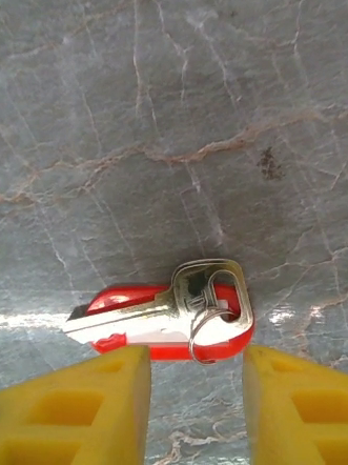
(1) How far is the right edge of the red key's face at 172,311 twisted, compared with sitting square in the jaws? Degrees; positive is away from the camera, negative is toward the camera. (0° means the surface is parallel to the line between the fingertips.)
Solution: -3
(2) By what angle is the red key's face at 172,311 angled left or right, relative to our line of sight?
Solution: 7° left
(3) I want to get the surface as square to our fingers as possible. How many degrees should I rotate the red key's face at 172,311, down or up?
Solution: turn it 16° down
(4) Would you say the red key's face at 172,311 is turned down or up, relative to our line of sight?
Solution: down
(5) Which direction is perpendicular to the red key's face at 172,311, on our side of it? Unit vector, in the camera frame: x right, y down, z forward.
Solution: [-0.11, 0.23, -0.97]
